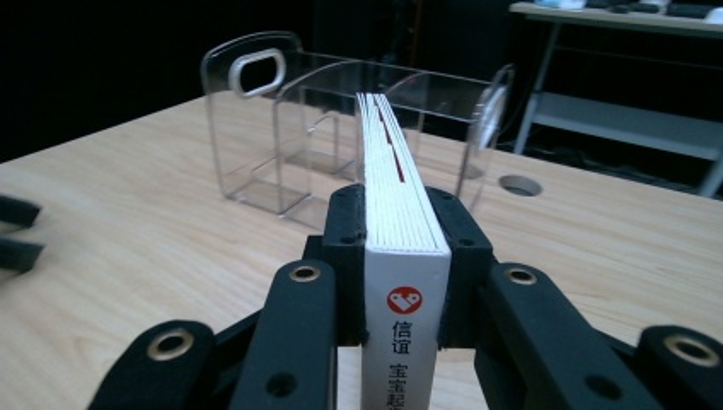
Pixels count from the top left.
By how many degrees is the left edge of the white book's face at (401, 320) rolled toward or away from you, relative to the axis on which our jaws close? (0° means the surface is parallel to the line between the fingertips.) 0°
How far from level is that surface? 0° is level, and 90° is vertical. 81°
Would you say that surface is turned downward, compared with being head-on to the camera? yes
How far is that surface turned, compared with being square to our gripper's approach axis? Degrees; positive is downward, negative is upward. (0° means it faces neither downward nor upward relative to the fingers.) 6
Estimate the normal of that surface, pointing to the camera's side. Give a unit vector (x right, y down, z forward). [0.00, 0.41, -0.91]
